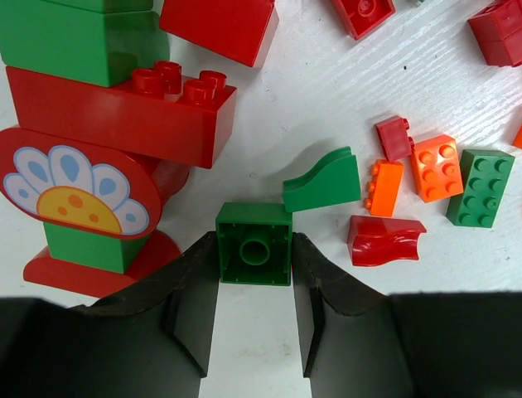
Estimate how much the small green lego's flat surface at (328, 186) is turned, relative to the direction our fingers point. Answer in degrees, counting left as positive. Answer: 6
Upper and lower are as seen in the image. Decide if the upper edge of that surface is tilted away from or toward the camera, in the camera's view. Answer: Toward the camera
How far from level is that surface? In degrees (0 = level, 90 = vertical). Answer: 0 degrees
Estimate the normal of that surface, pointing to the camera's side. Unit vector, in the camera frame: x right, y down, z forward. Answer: (-0.11, 0.37, -0.92)
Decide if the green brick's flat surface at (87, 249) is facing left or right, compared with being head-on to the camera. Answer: Left
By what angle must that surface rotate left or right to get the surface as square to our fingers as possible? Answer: Turn it right by 7 degrees
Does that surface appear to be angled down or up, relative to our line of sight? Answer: Down
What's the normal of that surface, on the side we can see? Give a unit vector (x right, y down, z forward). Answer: (-0.13, 0.51, -0.85)
